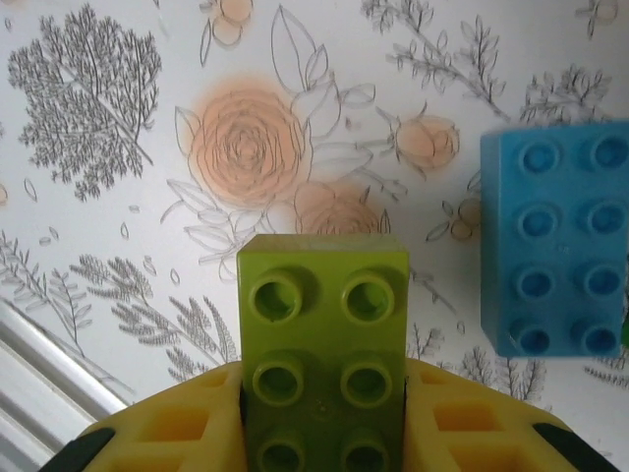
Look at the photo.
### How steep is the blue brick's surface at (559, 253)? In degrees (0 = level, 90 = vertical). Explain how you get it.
Normal (right, down, forward): [-0.19, 0.20, -0.96]
Up: [-0.16, 0.21, -0.97]
Result: 2 degrees

